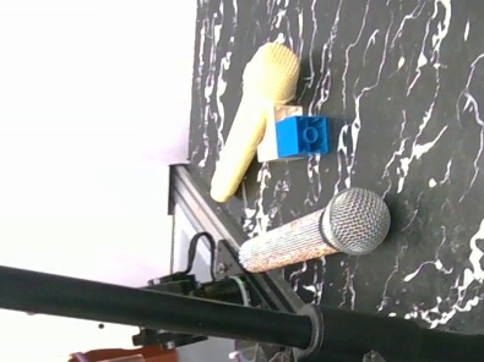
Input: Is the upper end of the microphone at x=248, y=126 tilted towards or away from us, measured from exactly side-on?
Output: Towards.
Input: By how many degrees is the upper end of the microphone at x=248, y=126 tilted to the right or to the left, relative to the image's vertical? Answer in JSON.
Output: {"direction": "right", "degrees": 24}
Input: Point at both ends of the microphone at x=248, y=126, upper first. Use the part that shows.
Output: x=283, y=45 and x=216, y=200
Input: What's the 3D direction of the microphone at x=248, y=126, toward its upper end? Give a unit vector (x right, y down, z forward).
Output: x=0.26, y=-0.50, z=-0.82
